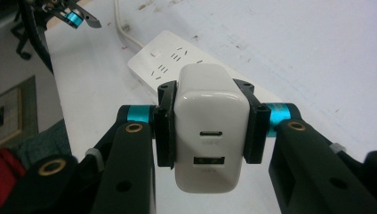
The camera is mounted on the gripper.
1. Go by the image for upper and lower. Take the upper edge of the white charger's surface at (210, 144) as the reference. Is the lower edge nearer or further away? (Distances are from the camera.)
Further away.
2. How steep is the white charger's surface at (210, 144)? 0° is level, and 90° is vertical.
50 deg.
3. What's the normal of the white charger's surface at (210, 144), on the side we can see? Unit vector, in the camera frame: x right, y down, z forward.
(0.00, 0.36, -0.93)
